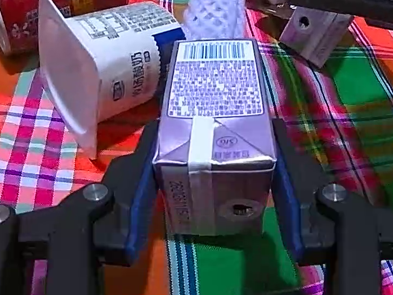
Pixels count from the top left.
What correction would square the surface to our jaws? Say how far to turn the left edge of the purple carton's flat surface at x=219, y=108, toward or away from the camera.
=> turn it 2 deg away from the camera
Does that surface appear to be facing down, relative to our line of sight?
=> nope
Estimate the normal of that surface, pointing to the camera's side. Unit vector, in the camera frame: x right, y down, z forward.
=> (0.02, -0.56, -0.83)
